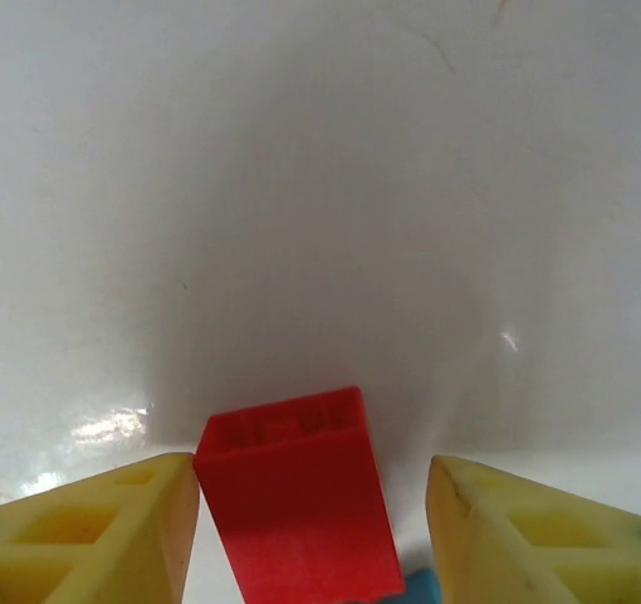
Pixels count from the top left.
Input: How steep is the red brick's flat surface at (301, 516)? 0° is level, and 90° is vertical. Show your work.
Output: Normal (right, down, forward): (0.00, 0.29, -0.96)
Up: (0.00, 0.31, -0.95)
Result: 2°
